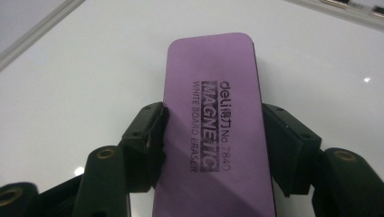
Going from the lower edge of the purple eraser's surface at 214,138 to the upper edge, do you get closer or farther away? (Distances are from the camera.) farther away
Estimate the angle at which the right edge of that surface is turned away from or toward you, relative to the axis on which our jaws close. 10° toward me
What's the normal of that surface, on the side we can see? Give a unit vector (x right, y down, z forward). (-0.16, -0.35, -0.92)
